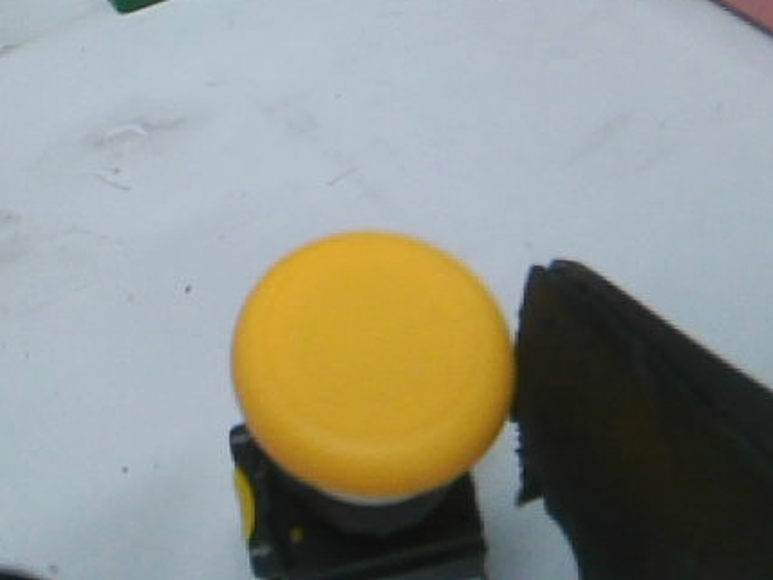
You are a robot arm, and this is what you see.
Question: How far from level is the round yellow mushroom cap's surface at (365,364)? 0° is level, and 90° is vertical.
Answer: 3 degrees

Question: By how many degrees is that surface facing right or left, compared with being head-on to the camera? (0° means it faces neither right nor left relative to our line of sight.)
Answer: Right by 2 degrees

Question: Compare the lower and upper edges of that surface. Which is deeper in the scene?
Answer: The upper edge

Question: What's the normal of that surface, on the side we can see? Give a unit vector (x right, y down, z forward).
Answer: (0.04, -0.54, -0.84)

